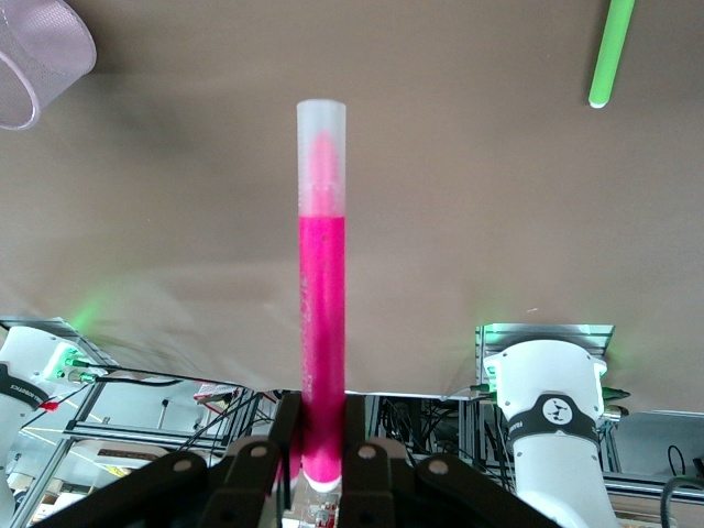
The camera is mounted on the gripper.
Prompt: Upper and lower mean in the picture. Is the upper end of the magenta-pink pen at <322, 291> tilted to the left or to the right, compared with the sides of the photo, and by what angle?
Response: 0°

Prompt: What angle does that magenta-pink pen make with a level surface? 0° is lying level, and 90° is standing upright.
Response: 41°

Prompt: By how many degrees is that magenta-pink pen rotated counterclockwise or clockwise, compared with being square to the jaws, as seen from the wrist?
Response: 1° CW

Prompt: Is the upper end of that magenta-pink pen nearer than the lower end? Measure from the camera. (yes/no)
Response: yes

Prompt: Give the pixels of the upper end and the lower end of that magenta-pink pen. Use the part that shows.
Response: <321, 100> and <323, 492>

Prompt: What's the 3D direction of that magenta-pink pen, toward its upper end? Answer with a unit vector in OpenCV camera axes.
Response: x=0.01, y=-0.99, z=-0.14

